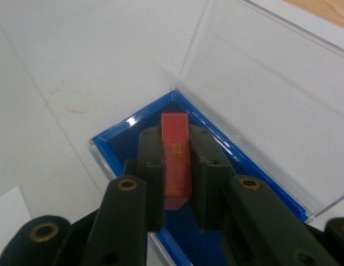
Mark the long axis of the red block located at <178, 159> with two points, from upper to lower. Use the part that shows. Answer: <173, 113> and <182, 208>
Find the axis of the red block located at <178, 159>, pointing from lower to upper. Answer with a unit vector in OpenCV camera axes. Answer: [-0.07, -0.90, 0.44]
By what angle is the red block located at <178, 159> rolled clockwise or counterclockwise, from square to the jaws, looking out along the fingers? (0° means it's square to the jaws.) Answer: 3° counterclockwise.
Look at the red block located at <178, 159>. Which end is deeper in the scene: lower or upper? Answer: The upper end.
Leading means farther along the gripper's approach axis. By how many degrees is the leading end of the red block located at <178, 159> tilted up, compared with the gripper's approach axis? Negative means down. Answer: 46
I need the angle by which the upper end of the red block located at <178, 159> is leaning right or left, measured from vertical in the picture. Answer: 5° left.
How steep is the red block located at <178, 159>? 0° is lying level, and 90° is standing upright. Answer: 6°.
